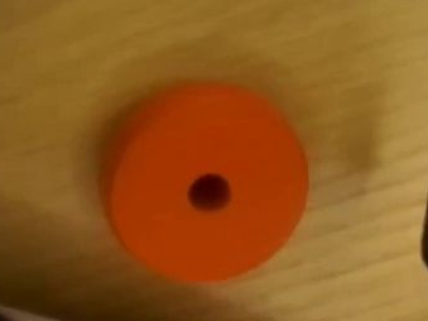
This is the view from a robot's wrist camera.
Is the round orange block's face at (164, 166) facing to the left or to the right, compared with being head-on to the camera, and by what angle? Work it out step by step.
Normal (right, down, forward): [0.23, 0.37, -0.90]
Result: 11 degrees to the right

